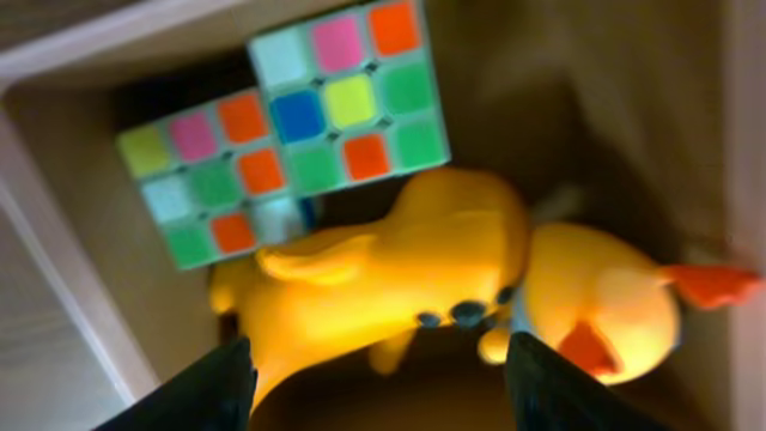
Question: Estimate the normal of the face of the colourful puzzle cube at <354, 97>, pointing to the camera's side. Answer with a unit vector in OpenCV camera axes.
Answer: (-0.01, 0.32, -0.95)

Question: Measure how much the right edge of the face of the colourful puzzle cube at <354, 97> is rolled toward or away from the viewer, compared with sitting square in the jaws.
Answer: 1 deg toward

